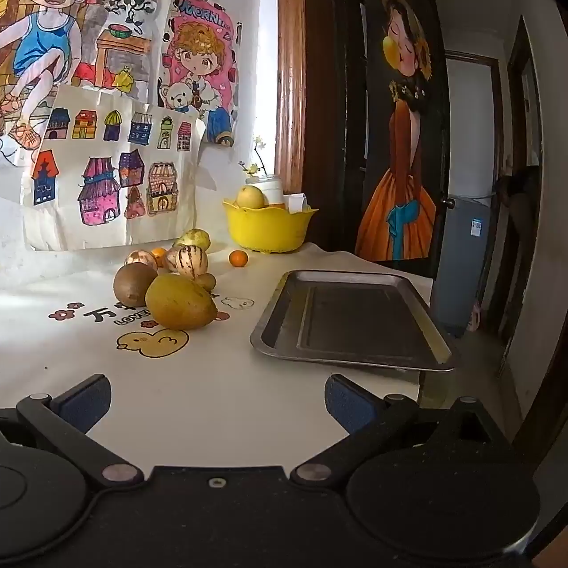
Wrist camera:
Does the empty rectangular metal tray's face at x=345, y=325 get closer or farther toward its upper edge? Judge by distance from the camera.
farther
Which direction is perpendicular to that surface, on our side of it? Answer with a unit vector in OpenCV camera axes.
(0.04, -0.95, -0.30)
